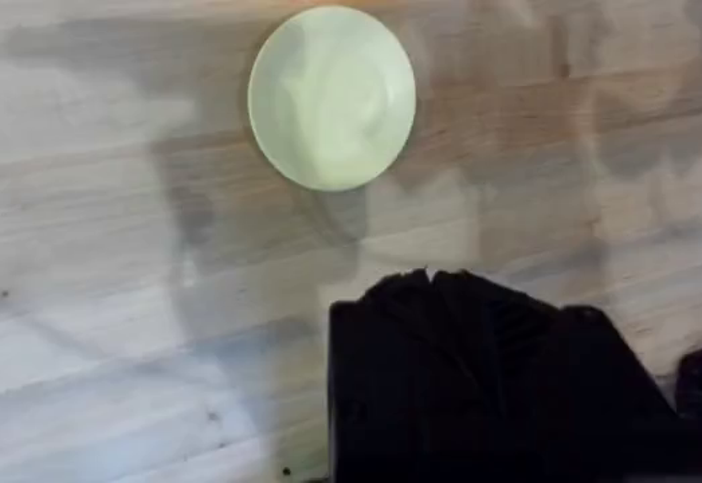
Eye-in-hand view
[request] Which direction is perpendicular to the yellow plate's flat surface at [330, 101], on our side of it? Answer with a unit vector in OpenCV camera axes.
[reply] (0.32, 0.27, -0.91)
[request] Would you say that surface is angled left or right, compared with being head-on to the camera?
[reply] right
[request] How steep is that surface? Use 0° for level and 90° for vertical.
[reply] 2°
